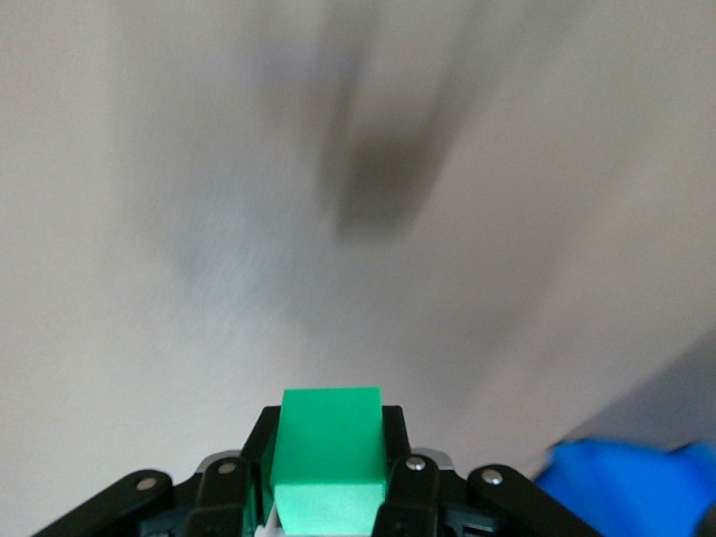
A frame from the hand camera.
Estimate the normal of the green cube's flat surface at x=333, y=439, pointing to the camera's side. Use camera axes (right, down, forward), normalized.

x=-0.01, y=-0.85, z=-0.52

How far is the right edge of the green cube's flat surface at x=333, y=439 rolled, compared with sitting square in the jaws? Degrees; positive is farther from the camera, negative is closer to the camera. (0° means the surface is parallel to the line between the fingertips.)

0

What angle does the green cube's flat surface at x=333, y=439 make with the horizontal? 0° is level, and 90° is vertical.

84 degrees

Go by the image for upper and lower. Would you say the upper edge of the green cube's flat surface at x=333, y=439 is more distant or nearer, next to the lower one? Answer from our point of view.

more distant

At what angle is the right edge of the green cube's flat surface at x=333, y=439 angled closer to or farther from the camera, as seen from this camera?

3 degrees closer

